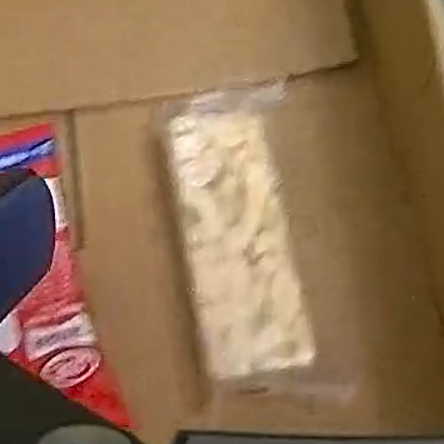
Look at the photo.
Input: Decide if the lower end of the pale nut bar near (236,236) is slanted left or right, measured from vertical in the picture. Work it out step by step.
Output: Ends: lower (263,377); upper (212,94)
Result: Right
